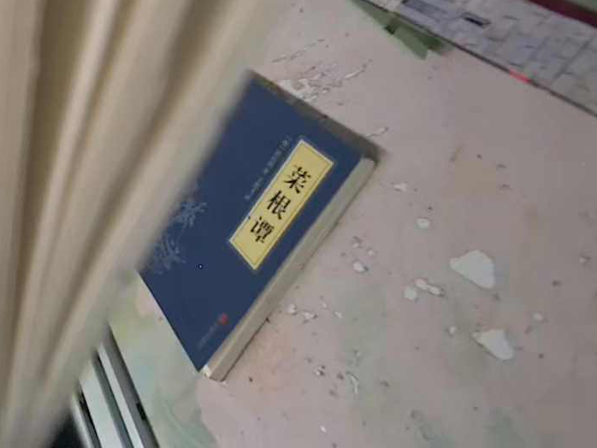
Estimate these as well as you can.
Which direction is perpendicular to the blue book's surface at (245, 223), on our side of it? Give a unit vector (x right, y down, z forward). (-0.53, -0.26, -0.81)
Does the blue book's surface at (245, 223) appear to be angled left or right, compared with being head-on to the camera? left
